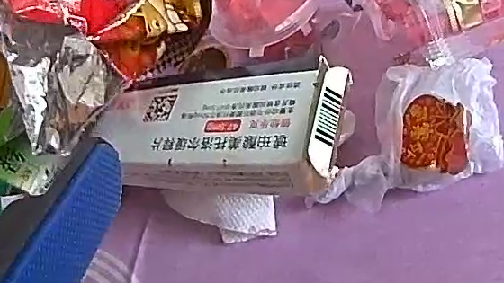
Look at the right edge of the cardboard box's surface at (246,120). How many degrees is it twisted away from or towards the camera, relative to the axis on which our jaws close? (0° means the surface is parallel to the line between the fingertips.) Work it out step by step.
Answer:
Normal (right, down, forward): x=-0.48, y=-0.42, z=-0.77
Line between the fingertips: x=0.99, y=0.02, z=-0.14
Result: 22° towards.
